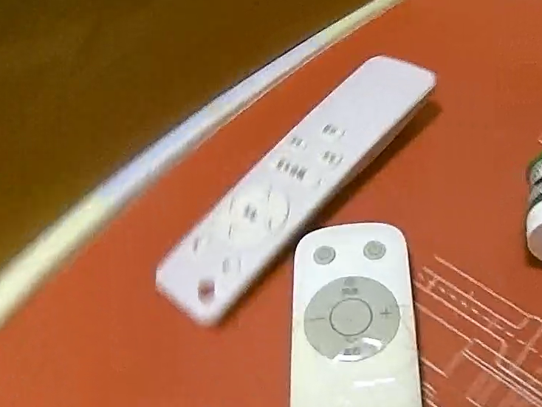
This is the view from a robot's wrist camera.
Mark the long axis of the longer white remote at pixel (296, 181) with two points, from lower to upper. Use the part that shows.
(177, 308) and (422, 61)
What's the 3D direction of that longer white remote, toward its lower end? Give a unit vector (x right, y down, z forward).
[-0.67, 0.69, -0.27]
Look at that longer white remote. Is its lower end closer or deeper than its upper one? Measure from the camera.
closer
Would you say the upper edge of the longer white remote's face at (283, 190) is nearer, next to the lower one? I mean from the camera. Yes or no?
no
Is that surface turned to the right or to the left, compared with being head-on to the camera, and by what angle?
18° left
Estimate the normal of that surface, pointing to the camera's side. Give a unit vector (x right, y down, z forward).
[-0.27, -0.56, -0.78]
